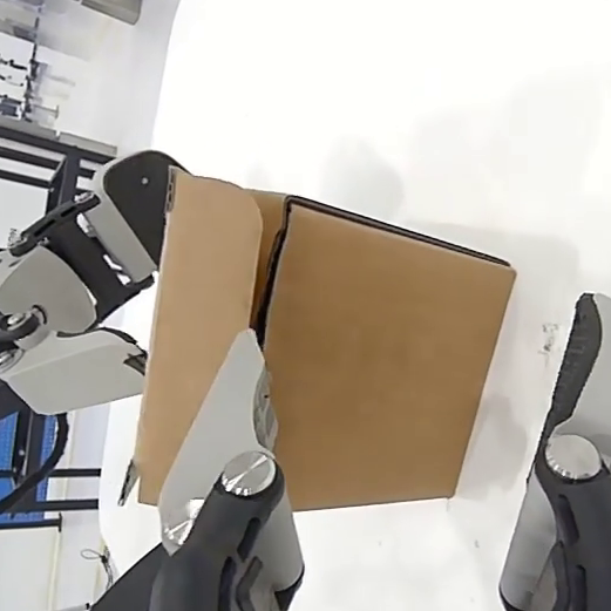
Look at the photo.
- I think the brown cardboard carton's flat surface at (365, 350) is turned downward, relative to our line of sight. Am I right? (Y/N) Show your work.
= Normal (right, down, forward): [0.45, 0.27, -0.85]
Result: Y
